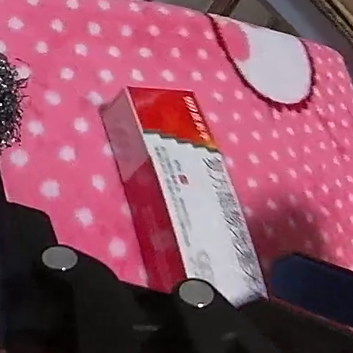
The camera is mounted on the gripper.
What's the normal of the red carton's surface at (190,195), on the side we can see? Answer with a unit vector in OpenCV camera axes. x=0.57, y=-0.48, z=-0.67
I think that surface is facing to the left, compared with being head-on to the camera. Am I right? No
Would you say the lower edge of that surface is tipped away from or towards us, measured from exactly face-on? Towards
